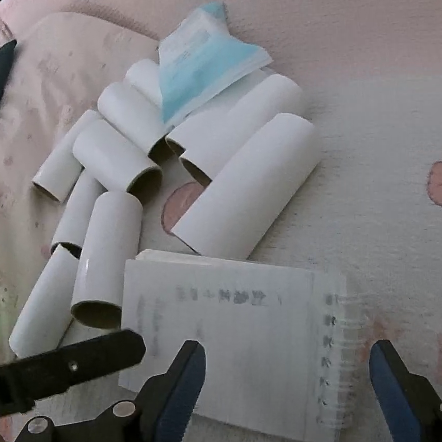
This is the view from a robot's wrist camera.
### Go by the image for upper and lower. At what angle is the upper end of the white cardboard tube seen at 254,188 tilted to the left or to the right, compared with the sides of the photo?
Right by 40°

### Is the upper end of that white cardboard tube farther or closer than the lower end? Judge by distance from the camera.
Farther

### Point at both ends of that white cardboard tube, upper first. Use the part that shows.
311,123 and 199,256

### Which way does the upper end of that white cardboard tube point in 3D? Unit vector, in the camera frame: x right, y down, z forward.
x=0.62, y=-0.76, z=0.19

